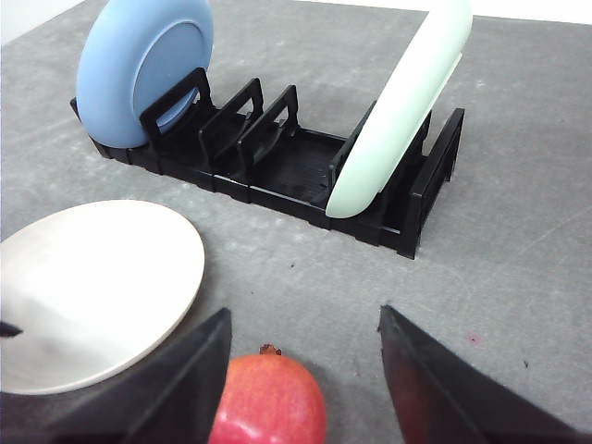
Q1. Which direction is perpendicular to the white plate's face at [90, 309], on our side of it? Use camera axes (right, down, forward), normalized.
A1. [-0.14, -0.65, -0.75]

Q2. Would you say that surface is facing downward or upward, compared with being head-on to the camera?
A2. Up.

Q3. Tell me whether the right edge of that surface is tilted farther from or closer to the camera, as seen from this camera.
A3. Closer.

